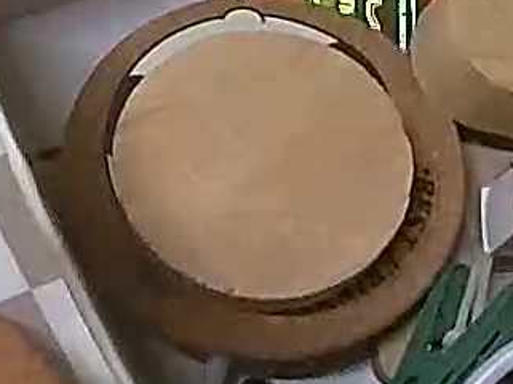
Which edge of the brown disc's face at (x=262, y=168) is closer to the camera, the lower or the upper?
lower
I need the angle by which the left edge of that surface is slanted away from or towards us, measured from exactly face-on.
3 degrees towards
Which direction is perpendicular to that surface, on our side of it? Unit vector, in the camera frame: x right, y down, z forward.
x=0.04, y=-0.27, z=-0.96
